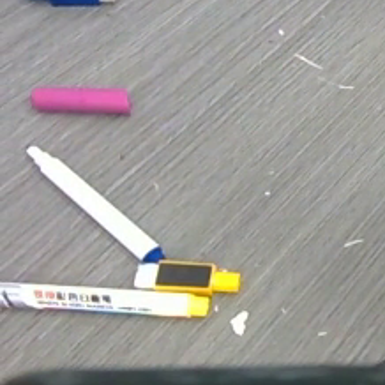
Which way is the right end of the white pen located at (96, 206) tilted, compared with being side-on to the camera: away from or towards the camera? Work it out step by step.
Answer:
Ends: right (158, 260); left (29, 147)
Axis, left to right (right, down, forward): [0.65, 0.63, -0.43]
Result: Towards the camera
